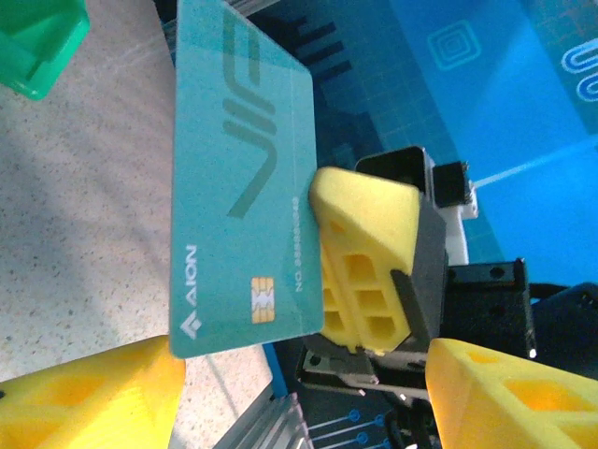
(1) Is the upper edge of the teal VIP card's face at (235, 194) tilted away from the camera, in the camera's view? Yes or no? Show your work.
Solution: Normal (right, down, forward): (0.80, -0.13, -0.59)
Result: yes
